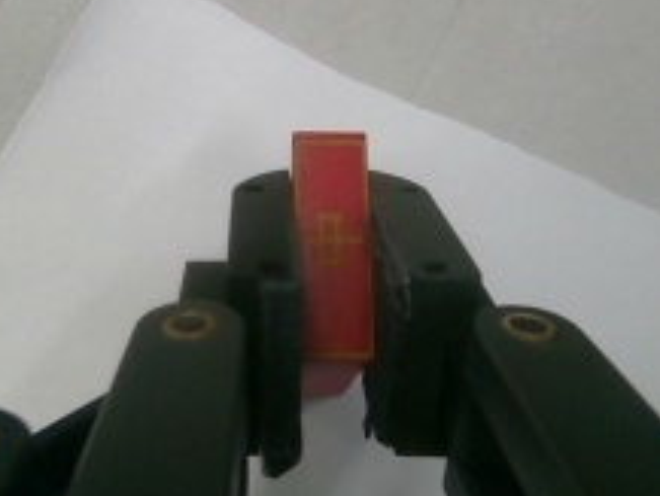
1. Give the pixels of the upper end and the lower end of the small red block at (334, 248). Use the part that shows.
(324, 129) and (343, 364)
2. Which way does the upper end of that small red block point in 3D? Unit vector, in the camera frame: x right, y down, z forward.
[-0.08, -0.96, 0.27]
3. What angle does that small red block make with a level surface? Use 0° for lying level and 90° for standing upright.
3°.
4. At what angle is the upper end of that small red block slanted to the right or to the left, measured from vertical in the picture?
To the left by 4°.
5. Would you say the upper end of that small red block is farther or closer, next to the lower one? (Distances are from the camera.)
Farther.
